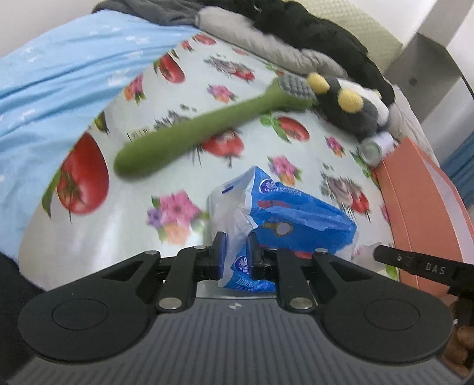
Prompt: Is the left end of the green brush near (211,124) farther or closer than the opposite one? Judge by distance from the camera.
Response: Closer

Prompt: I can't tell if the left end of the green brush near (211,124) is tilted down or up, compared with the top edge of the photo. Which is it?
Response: Down

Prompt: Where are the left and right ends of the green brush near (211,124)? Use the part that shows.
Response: (115,173) and (311,85)

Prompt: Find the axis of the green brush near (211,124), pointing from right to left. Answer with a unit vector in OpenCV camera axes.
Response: [-0.58, 0.50, -0.64]

